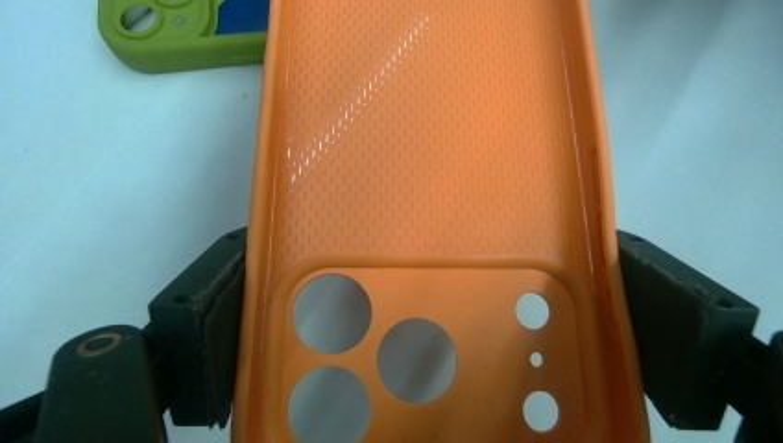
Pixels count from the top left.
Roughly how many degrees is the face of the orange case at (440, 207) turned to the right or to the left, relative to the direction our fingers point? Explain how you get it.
Normal (right, down, forward): (0.04, -0.22, -0.98)
Fingers: (0.00, -0.30, 0.95)
Result: To the right by 2 deg
